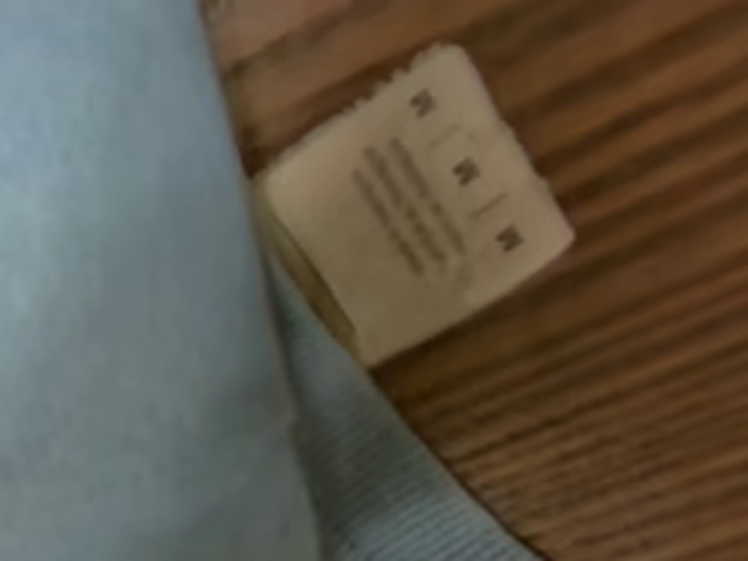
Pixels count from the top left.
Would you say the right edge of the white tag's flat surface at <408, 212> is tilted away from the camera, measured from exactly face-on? yes
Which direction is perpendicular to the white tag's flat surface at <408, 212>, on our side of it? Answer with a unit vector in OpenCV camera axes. [0.17, 0.16, -0.97]
